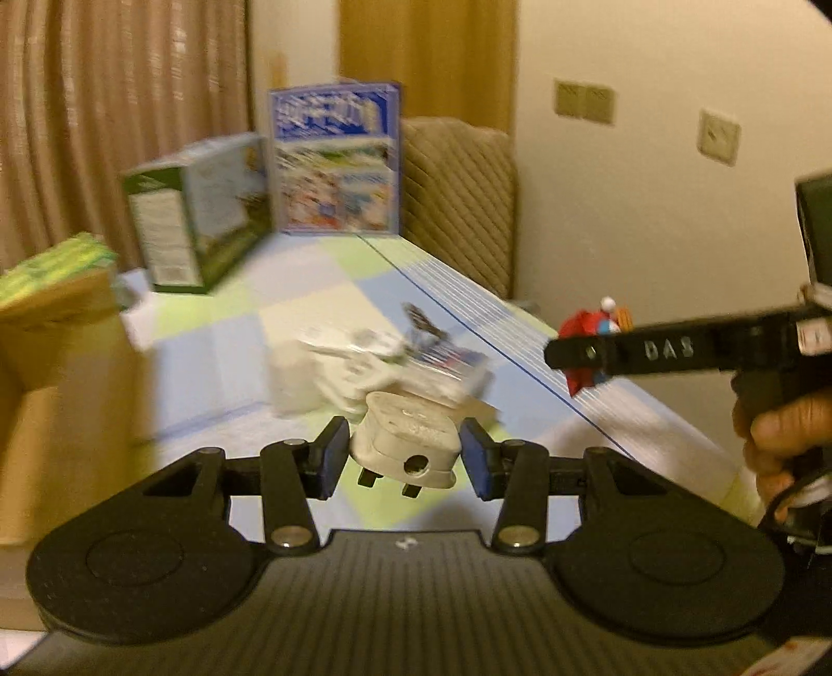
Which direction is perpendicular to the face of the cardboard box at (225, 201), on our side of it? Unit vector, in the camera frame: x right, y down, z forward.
(1.00, 0.06, -0.06)

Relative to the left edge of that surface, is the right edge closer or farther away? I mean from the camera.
farther away

